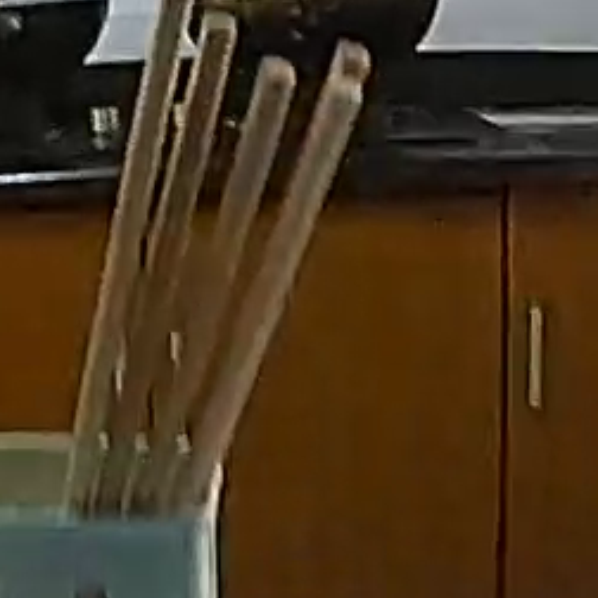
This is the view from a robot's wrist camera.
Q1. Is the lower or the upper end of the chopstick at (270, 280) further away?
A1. The lower end

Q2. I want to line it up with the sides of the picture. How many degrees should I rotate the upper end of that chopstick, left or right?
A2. Turn it 21° left

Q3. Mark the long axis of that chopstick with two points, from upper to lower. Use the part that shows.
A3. (362, 46) and (178, 515)

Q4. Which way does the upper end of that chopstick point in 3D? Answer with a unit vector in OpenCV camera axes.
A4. [0.33, -0.80, -0.50]

